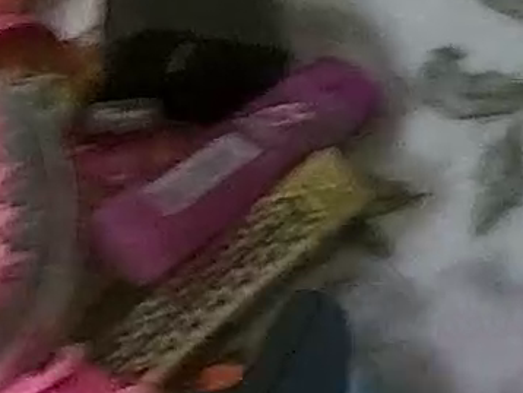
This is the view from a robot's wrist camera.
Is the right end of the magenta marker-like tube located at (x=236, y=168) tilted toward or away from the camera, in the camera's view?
Away from the camera.
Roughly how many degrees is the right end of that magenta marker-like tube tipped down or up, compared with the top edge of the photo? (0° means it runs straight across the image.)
Up by 38°.
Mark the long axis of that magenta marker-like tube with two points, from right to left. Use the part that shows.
(x=365, y=68) and (x=110, y=270)
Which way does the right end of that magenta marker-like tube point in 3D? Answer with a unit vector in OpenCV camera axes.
(0.67, -0.55, 0.49)
